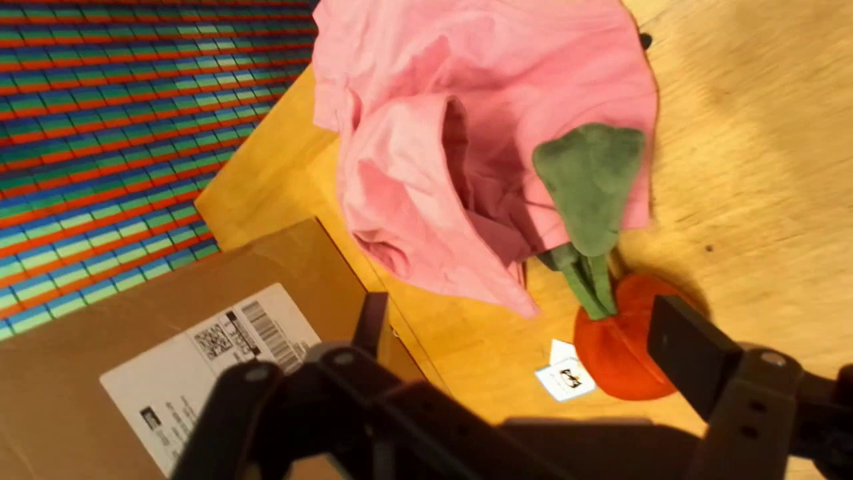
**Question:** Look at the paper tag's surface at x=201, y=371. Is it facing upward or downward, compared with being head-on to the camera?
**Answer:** upward

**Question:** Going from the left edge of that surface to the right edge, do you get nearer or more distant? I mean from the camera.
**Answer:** more distant

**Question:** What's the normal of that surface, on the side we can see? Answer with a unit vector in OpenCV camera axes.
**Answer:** (0.61, -0.48, -0.63)

